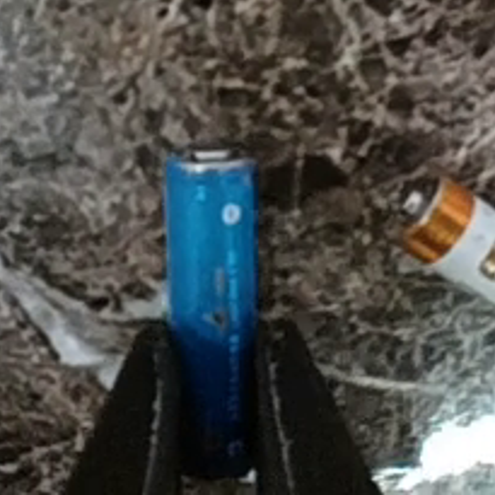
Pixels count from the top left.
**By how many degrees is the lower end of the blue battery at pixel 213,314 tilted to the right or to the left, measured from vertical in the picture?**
Right by 3 degrees

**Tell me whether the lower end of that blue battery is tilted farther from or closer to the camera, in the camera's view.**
Farther

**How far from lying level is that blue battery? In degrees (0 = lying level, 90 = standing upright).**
2 degrees

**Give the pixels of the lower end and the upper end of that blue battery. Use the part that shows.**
222,477 and 205,150

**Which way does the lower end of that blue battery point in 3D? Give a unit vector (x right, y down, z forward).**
x=0.04, y=0.95, z=0.30

